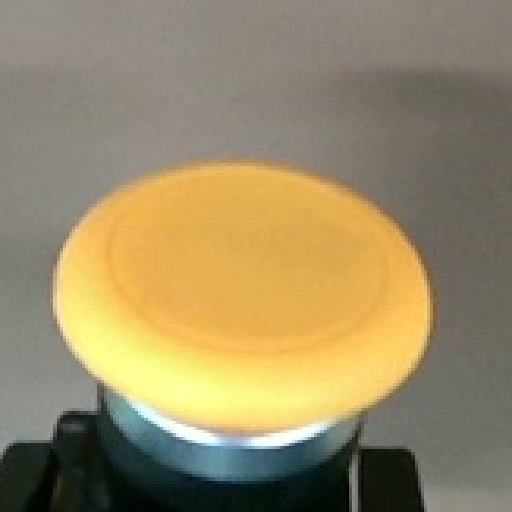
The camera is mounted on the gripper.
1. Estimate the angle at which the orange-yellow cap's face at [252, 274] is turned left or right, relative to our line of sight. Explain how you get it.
Normal (right, down, forward): (0.00, -0.70, -0.71)
Result: 0 degrees
